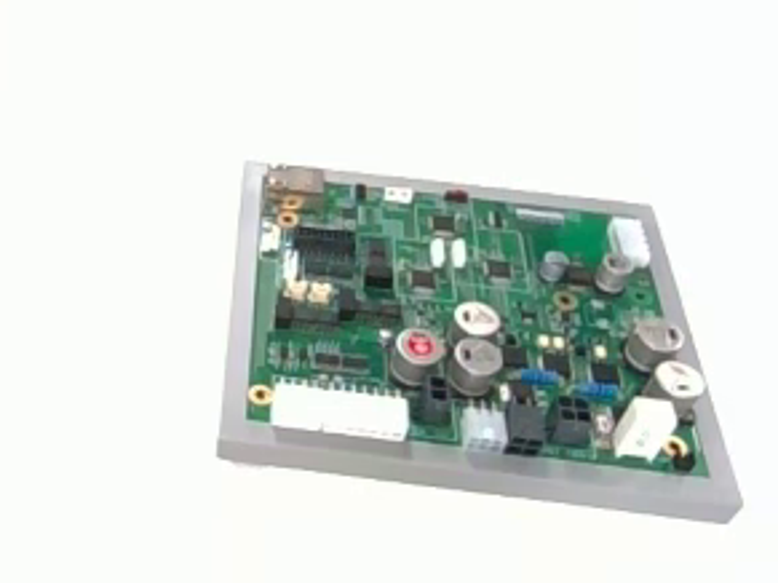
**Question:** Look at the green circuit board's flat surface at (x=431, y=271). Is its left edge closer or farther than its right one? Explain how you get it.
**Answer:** Normal (right, down, forward): x=0.20, y=-0.66, z=-0.73
Result: Closer.

